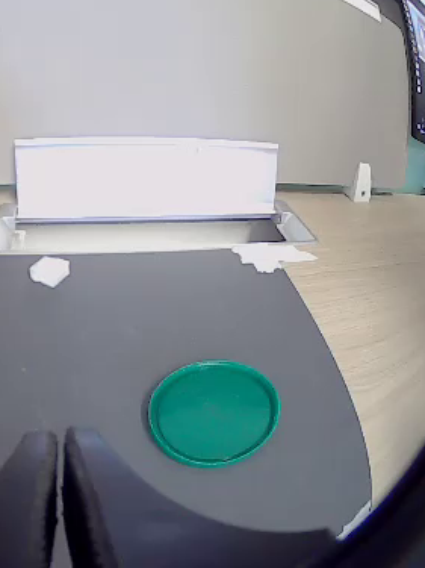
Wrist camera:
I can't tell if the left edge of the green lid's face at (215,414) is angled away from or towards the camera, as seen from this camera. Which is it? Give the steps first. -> Normal (right, down, forward): x=0.14, y=-0.79, z=-0.59
Result: towards
